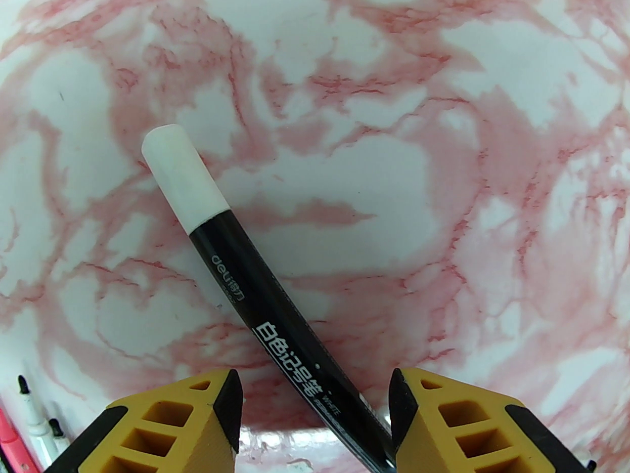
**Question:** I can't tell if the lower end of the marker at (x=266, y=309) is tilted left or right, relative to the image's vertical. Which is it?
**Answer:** Right

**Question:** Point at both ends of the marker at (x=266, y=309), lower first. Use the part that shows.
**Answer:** (x=398, y=470) and (x=154, y=129)

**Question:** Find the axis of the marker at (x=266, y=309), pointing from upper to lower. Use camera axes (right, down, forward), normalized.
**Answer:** (0.56, 0.83, 0.01)

